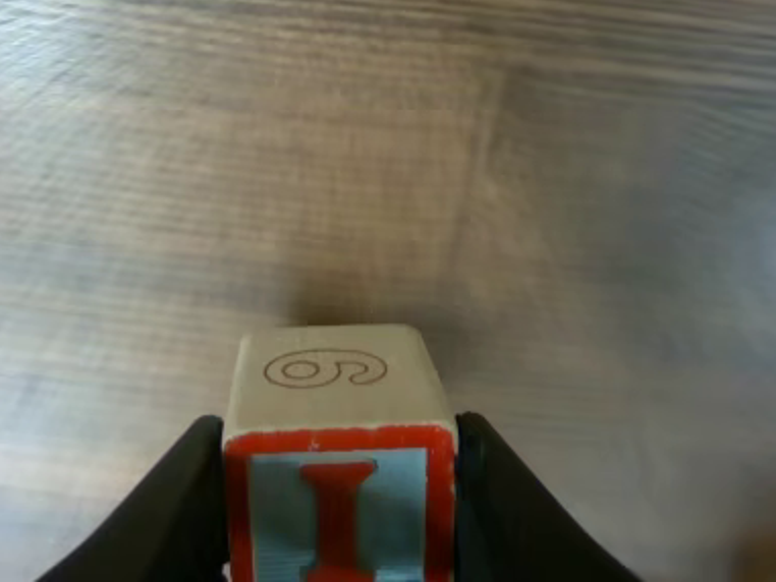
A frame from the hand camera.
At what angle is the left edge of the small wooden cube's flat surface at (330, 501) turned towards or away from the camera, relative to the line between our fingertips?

towards the camera by 3 deg

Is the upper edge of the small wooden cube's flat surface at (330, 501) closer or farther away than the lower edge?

closer

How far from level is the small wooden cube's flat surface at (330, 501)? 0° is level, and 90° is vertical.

3 deg

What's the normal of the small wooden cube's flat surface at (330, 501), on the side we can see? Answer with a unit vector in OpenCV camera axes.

x=0.11, y=0.29, z=-0.95

